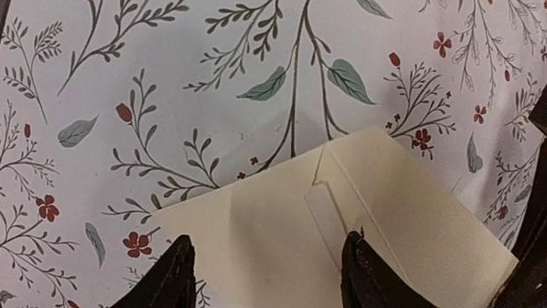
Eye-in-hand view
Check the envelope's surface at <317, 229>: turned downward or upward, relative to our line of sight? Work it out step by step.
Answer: Normal (right, down, forward): (0.08, 0.22, -0.97)
Result: Down.
